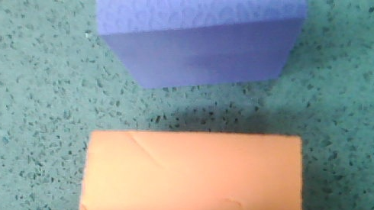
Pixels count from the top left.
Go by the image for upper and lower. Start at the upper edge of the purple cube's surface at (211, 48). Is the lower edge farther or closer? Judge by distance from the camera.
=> farther
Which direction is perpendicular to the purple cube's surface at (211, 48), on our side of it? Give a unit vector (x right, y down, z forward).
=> x=0.04, y=0.98, z=-0.22
